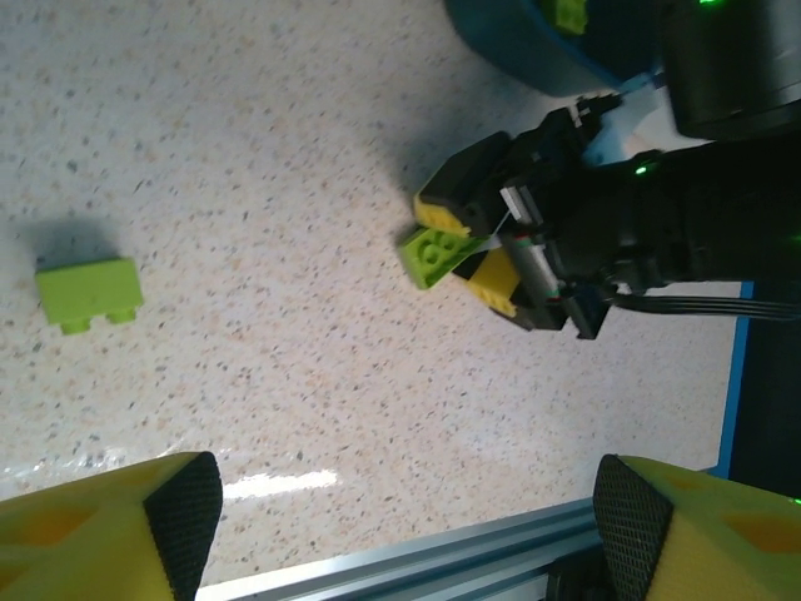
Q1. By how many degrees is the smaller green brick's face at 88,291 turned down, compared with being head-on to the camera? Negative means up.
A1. 6

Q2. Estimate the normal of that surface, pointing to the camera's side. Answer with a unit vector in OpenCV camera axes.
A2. x=0.61, y=0.11, z=-0.78

